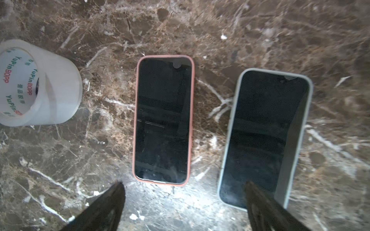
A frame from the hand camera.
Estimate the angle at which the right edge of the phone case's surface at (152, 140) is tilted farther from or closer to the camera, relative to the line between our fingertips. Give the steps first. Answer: Normal (right, down, forward): [-0.15, 0.00, -0.99]
Line between the fingertips: [1.00, 0.01, 0.00]
Result: Closer to the camera by 8°.
